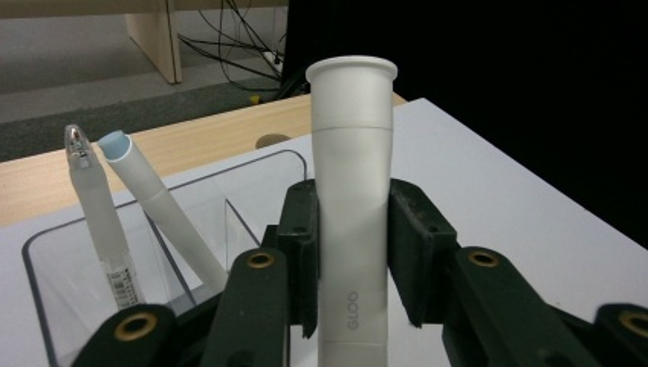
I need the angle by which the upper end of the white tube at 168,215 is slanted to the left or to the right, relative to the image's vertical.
left by 37°

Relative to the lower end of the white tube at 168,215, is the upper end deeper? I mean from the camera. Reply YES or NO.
NO

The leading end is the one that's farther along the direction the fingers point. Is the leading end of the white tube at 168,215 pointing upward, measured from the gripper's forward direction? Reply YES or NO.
NO

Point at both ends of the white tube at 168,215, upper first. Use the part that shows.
107,135 and 224,288

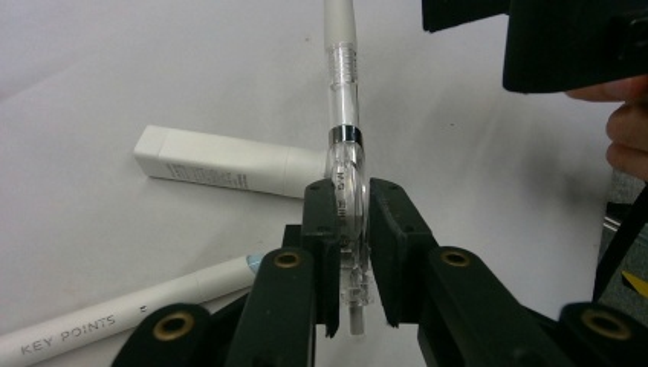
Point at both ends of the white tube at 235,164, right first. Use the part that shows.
323,177 and 135,149

